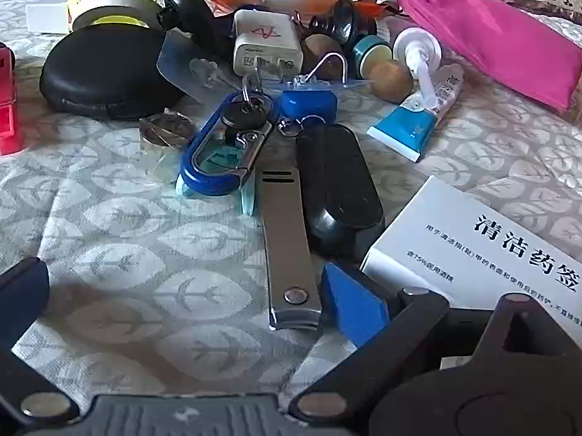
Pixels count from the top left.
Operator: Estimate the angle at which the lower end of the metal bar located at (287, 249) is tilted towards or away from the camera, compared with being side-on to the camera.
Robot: 45 deg towards.
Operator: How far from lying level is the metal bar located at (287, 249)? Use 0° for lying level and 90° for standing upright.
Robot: 4 deg.
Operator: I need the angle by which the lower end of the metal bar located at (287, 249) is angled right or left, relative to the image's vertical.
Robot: 8 deg right.
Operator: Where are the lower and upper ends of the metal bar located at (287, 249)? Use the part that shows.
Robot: (297, 331) and (275, 167)
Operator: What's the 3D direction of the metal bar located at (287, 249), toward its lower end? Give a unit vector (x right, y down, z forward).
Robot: (0.12, 0.67, -0.73)
